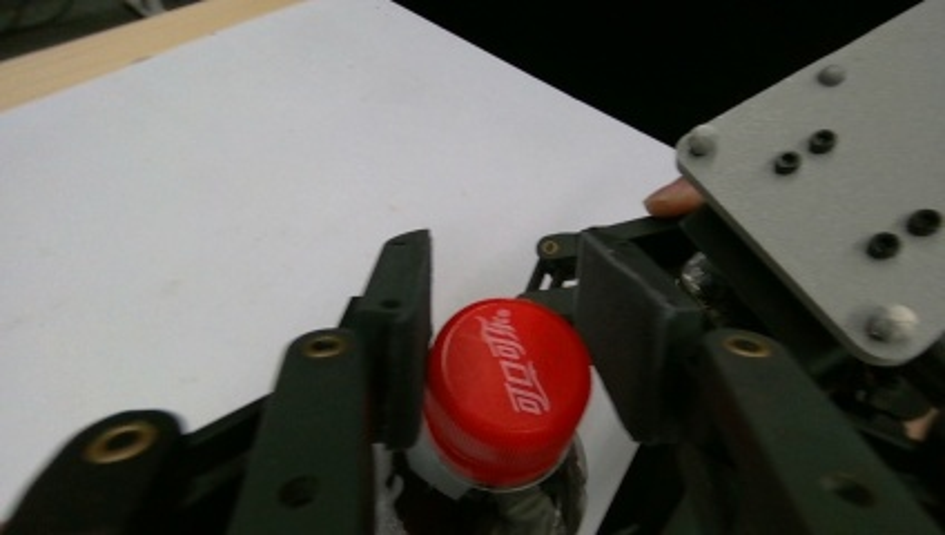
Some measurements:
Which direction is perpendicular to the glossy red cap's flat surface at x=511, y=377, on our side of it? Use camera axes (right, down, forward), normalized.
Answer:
(0.11, -0.68, -0.72)
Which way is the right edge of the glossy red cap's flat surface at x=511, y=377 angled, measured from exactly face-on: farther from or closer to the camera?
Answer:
farther
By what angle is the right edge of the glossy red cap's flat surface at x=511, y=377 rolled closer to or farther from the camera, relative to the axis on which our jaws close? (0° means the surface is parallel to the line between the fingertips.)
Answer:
6° farther
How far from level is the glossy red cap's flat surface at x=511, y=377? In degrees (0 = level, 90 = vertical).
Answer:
8°
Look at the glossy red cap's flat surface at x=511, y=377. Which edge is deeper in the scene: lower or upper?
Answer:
upper
